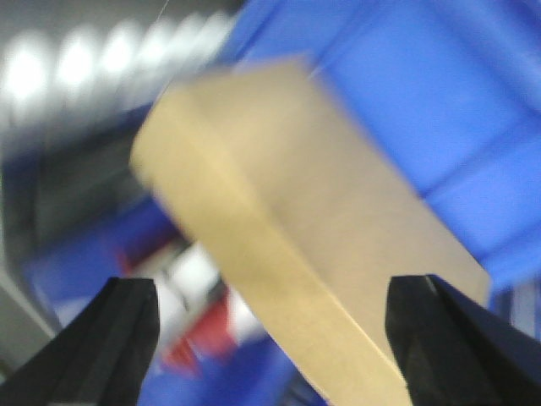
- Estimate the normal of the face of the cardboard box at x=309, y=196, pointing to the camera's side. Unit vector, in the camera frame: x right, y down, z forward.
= (0.51, -0.52, -0.68)
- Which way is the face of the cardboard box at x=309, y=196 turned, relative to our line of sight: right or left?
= right
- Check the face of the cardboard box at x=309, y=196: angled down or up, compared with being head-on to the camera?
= up
